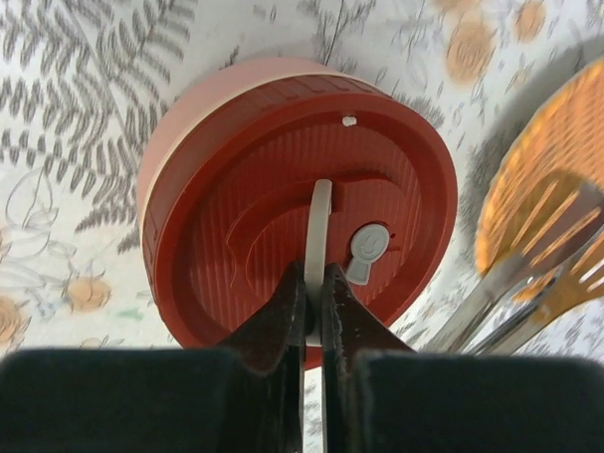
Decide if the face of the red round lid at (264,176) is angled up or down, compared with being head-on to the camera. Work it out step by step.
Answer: Normal (right, down, forward): [0.40, 0.44, -0.80]
Result: down
